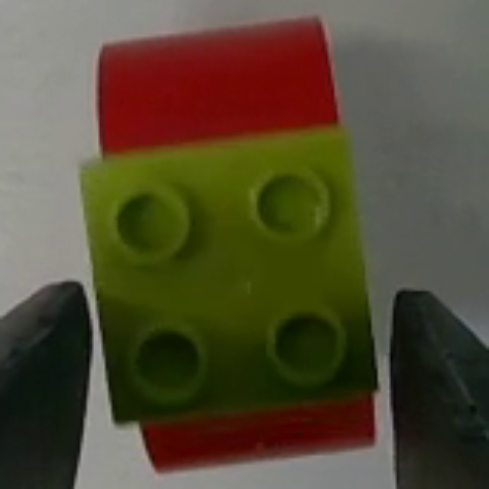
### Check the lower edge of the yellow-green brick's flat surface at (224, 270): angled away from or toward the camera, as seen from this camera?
away

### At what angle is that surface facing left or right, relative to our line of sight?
0 deg

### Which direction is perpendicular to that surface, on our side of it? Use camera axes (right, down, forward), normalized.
[0.01, 0.20, -0.98]

